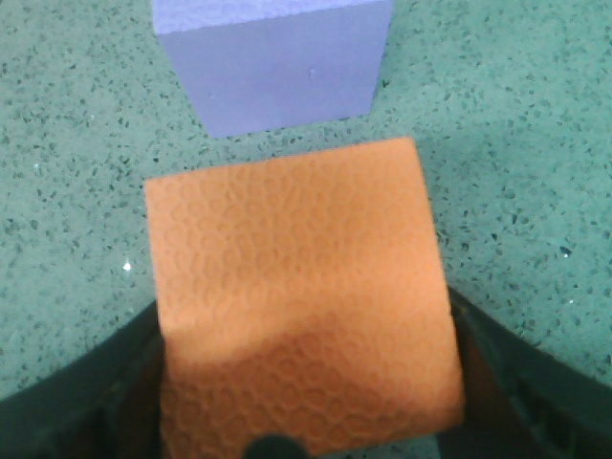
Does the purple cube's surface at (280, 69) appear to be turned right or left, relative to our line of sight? Right
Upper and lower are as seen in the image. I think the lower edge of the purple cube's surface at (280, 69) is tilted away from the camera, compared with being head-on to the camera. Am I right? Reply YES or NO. YES
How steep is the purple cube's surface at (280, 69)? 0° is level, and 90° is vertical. 90 deg
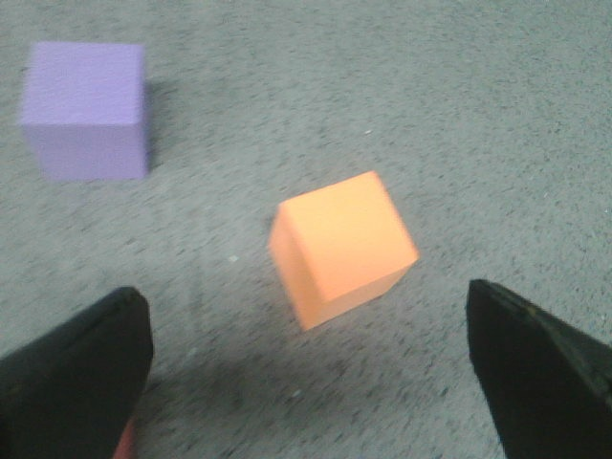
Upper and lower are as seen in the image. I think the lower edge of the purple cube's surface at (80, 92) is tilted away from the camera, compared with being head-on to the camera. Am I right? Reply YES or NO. NO
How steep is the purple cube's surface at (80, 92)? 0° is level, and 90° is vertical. 0 deg
